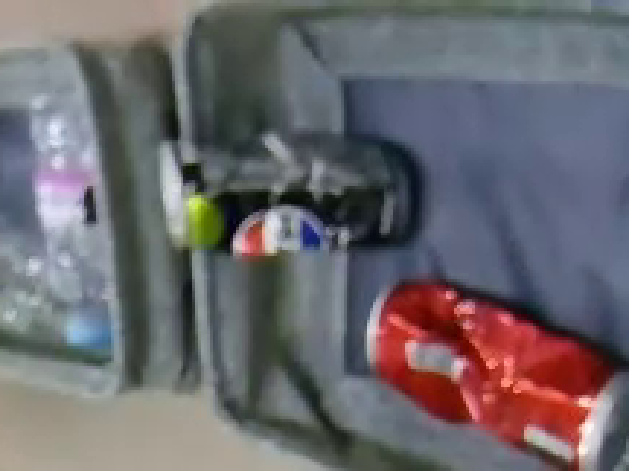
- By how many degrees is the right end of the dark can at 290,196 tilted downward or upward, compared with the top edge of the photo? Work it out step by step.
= Ends: right 413,184; left 166,213
Result: Up by 7°.
